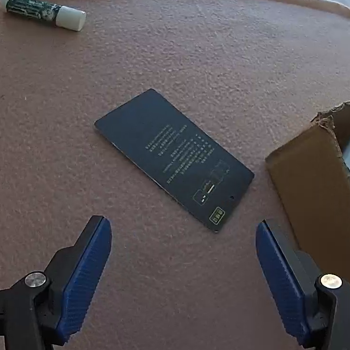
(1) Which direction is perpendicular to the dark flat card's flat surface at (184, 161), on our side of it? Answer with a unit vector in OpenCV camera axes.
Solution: [0.30, -0.29, -0.91]
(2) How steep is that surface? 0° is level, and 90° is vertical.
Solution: 0 deg
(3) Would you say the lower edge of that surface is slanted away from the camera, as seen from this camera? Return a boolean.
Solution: False
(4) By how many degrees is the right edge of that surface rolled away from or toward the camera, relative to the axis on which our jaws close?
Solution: Away from the camera by 18 deg
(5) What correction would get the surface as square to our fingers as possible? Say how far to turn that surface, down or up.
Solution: Turn it down by 40 deg
